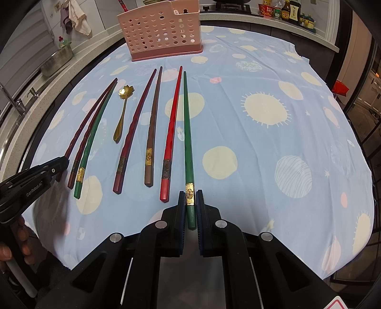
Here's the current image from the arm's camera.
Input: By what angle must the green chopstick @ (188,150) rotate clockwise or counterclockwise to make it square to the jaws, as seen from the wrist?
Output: Turn it 4° CW.
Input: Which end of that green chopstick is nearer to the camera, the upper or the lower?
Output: Lower.
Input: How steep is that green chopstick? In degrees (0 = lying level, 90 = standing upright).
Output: 1°.
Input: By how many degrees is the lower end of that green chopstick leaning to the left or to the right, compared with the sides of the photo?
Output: 3° right.
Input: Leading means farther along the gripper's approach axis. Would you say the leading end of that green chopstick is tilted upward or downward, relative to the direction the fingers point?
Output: Up.
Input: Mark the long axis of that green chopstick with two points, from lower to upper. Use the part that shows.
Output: (192,230) and (184,71)
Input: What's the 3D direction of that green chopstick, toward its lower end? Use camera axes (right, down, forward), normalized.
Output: x=0.05, y=0.85, z=-0.52
